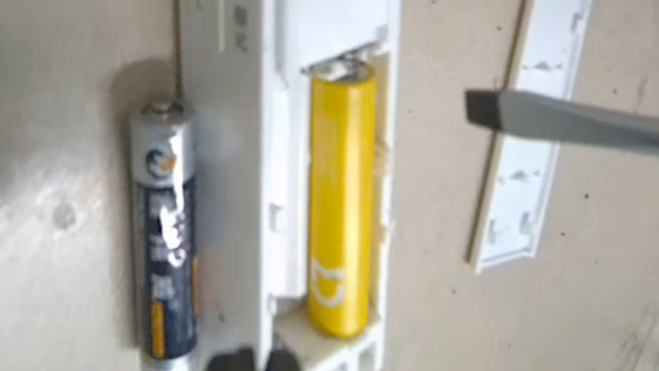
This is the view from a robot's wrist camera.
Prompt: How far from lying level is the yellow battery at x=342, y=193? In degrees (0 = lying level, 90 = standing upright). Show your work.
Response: Ends: lower x=336, y=337; upper x=347, y=60
Axis, upper to lower (right, down, forward): [-0.04, 0.87, 0.50]
Up: [0.71, 0.37, -0.59]
Result: 0 degrees.

